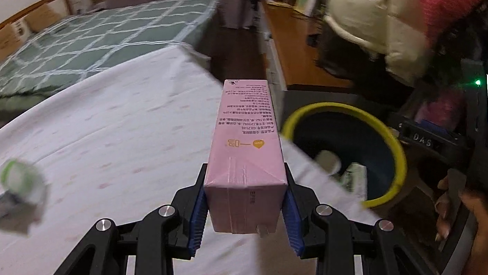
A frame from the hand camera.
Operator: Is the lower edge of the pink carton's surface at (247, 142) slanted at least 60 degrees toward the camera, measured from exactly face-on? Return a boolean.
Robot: False
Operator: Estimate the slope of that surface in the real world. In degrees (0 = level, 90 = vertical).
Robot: 7 degrees.
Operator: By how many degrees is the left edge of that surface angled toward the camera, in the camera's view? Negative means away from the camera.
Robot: 1
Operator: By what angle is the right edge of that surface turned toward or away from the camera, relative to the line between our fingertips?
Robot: Toward by 1 degree.
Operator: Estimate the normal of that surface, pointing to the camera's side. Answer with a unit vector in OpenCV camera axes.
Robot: [0.00, -0.75, -0.66]
